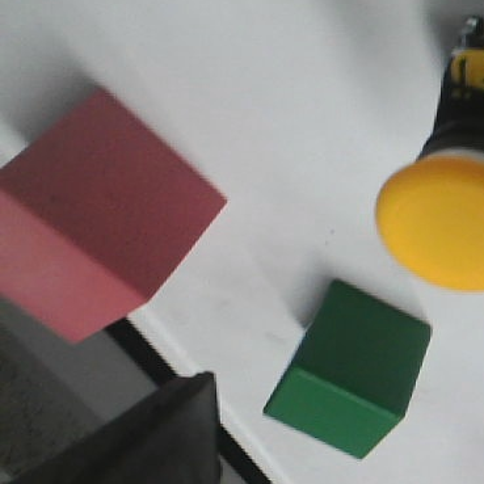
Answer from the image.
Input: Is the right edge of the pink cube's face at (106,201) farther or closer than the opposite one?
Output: farther
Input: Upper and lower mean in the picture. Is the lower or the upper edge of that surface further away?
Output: the upper edge
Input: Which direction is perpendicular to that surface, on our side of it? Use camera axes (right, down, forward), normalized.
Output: (0.58, -0.33, -0.75)
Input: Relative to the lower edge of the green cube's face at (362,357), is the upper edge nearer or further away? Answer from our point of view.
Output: further away
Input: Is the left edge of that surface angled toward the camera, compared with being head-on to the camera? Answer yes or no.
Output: yes
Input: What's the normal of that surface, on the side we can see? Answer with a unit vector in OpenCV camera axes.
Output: (0.20, -0.58, -0.79)
